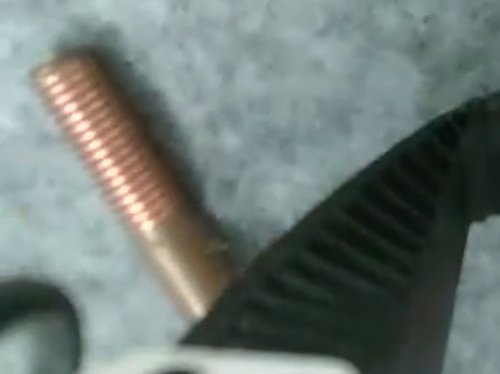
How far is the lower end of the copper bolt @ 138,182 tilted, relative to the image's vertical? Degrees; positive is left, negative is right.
-32
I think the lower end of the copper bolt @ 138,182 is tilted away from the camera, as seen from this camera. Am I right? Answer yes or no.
Yes.
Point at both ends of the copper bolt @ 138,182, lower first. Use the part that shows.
214,306 and 60,56
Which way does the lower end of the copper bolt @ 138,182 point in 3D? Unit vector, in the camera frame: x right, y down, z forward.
x=0.50, y=0.84, z=0.23
